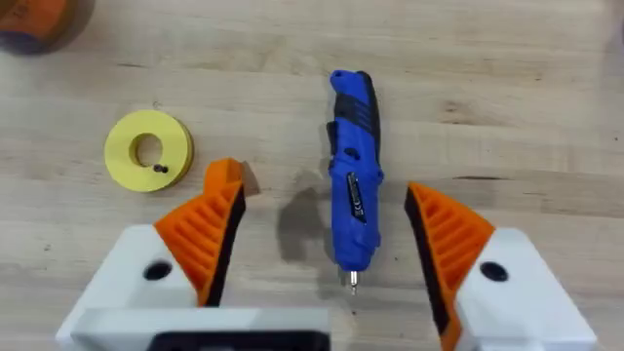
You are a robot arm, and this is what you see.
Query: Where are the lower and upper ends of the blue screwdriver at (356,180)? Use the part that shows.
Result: (355,293) and (356,69)
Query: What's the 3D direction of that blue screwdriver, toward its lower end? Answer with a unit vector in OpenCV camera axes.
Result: x=-0.03, y=0.99, z=-0.13
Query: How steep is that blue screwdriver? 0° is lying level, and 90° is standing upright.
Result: 3°
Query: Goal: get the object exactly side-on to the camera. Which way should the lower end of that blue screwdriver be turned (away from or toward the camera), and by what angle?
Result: turn it away from the camera by 8°
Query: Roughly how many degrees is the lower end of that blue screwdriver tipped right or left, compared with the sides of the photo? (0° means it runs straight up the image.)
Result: 0°
